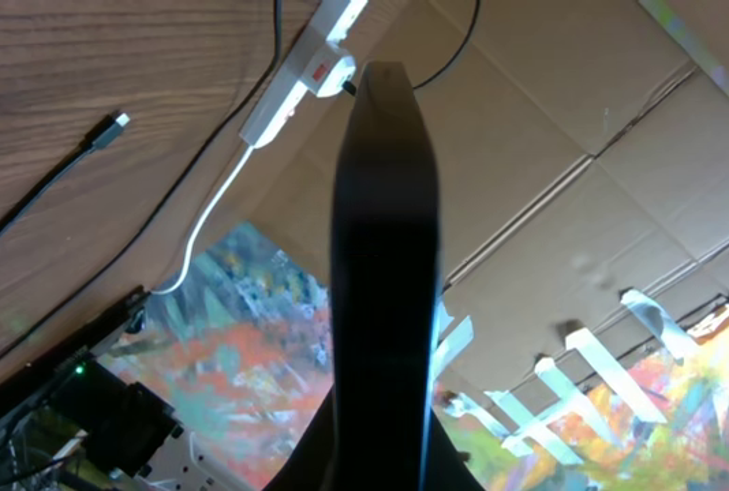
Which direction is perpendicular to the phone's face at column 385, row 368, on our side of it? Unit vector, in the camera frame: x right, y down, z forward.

[-0.04, 0.37, -0.93]

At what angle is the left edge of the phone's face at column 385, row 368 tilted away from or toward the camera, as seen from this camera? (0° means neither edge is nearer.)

0 degrees

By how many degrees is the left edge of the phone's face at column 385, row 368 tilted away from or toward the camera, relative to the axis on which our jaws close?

0 degrees

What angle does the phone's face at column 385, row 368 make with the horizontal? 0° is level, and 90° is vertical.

83 degrees

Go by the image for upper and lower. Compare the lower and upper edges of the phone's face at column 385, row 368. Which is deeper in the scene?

lower

